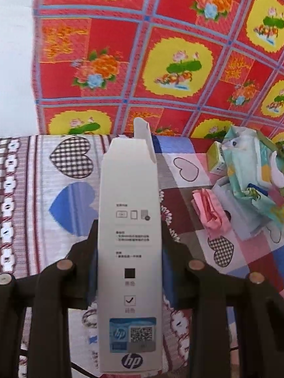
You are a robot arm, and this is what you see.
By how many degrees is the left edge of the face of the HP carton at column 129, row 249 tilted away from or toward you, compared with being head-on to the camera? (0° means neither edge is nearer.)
toward me by 2 deg
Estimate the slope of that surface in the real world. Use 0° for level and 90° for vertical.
14 deg
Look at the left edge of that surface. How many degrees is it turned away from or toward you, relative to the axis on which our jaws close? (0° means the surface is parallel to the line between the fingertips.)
toward me by 1 deg
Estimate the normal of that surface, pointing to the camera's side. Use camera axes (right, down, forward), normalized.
x=0.10, y=-0.38, z=-0.92
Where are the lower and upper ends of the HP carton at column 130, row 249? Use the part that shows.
column 129, row 374 and column 130, row 121
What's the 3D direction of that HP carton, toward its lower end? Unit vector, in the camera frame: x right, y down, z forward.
x=0.02, y=0.93, z=-0.38
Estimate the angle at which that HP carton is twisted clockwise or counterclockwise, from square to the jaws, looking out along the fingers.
clockwise by 1 deg
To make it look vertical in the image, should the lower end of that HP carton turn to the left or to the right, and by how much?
0 deg
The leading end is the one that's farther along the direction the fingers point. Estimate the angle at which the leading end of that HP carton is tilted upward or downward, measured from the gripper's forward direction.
upward by 48 deg
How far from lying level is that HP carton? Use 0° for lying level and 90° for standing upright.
10 deg
